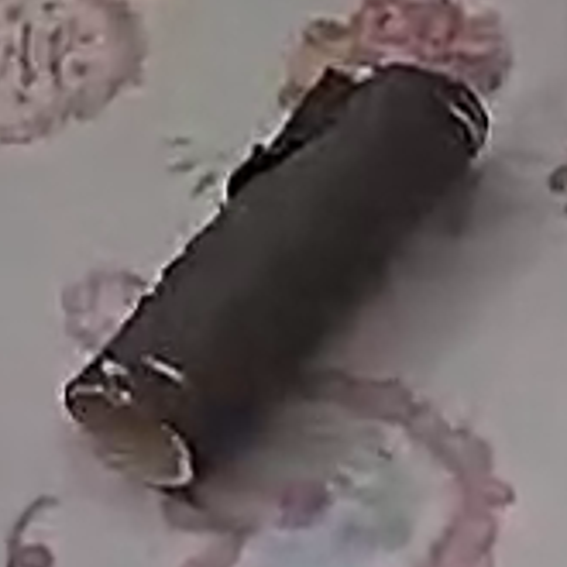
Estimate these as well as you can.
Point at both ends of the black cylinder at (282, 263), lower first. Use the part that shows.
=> (118, 462) and (444, 63)
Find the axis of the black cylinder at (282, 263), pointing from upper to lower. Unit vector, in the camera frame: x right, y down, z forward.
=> x=-0.57, y=0.70, z=-0.43
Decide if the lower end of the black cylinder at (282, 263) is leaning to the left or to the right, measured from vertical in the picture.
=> to the left
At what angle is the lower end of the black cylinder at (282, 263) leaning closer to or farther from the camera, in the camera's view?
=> 27° closer to the camera
